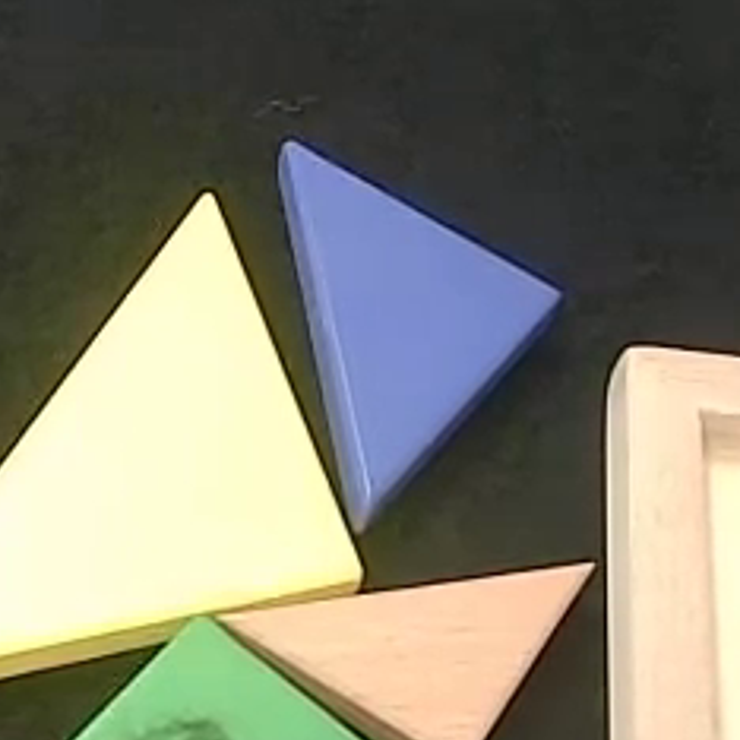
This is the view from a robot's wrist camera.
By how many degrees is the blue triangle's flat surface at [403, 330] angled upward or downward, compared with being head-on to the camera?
34° up.
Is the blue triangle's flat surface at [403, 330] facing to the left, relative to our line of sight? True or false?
False.
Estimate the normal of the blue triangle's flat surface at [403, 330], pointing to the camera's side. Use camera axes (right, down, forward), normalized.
(0.19, -0.53, -0.83)
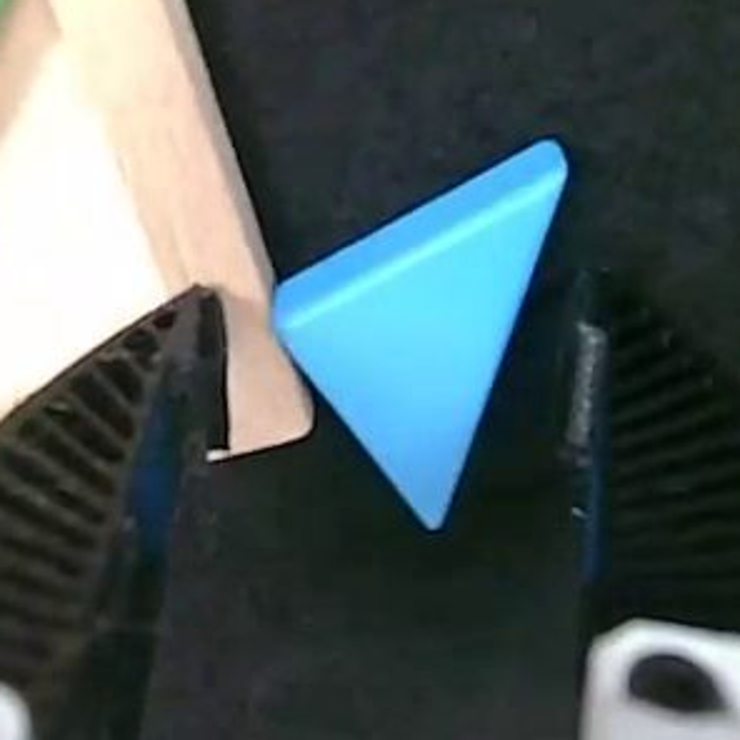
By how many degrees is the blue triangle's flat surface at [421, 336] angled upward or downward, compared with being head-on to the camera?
33° down.
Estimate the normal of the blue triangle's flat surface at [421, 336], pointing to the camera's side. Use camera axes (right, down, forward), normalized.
(0.03, 0.56, -0.82)
